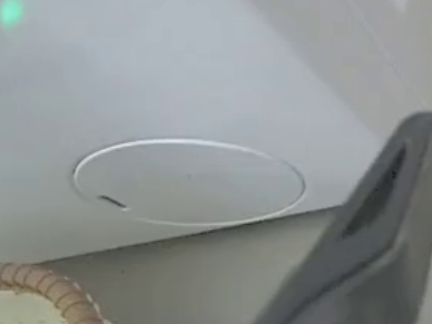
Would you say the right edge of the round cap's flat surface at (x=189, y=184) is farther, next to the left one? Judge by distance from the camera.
no
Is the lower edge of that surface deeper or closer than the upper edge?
deeper
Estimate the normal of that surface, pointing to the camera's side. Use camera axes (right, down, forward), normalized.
x=-0.10, y=0.89, z=-0.44
